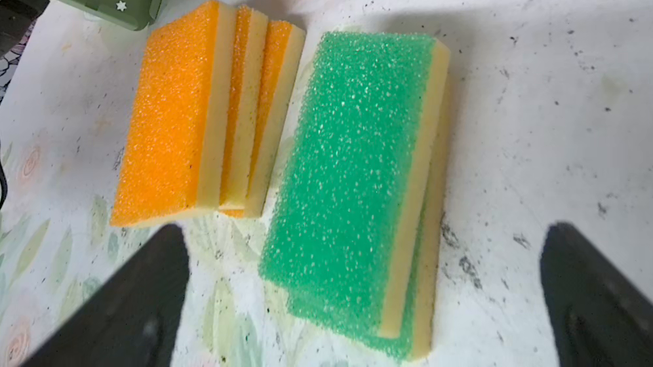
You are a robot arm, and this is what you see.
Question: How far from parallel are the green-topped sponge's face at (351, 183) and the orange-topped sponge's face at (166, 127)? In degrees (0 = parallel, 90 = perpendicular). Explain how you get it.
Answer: Normal (right, down, forward): [-0.60, -0.13, -0.79]
Other normal: [-0.62, -0.12, -0.77]
Result: 2 degrees

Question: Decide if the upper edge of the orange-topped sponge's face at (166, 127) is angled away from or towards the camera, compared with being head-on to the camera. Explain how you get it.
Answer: Normal (right, down, forward): [-0.62, -0.12, -0.77]
Result: away from the camera

